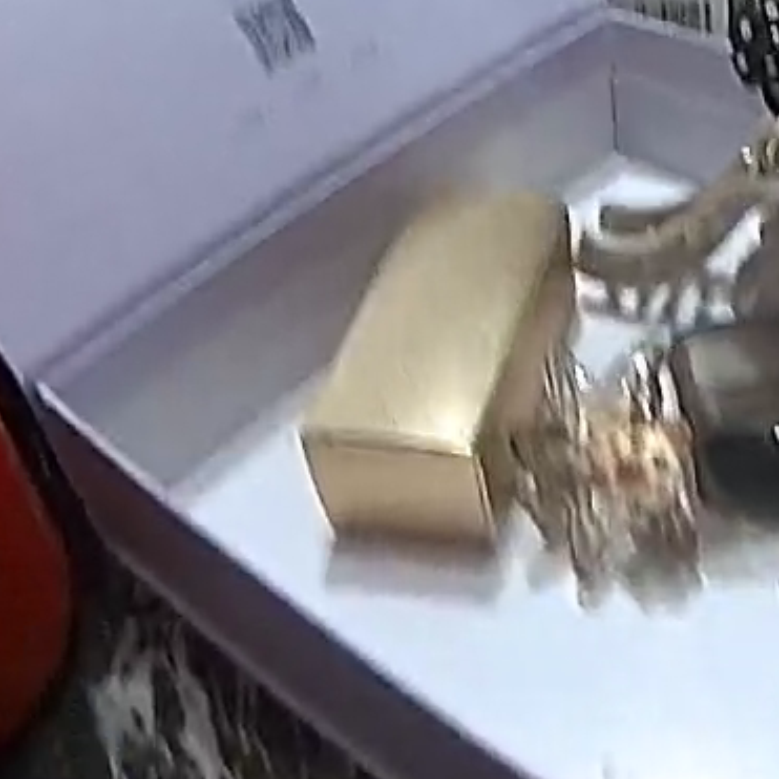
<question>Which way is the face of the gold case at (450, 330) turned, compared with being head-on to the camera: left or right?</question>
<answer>Left.</answer>
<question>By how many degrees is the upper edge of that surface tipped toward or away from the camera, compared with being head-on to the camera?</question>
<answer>50 degrees away.</answer>
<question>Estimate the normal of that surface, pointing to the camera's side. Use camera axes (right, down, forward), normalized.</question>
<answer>[-0.17, -0.73, -0.67]</answer>
